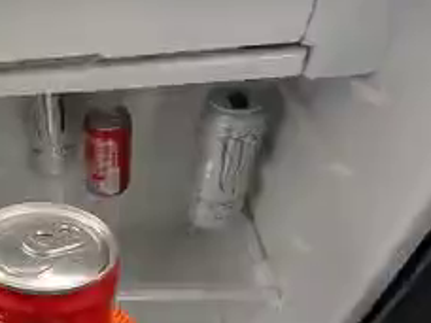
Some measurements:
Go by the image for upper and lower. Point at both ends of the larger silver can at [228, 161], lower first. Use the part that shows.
[214, 229] and [243, 88]
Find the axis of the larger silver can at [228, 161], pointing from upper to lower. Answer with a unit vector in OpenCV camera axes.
(-0.12, 0.83, 0.55)
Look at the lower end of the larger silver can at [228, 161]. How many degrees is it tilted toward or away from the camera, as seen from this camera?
34° away from the camera
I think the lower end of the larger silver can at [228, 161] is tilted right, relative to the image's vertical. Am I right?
nope
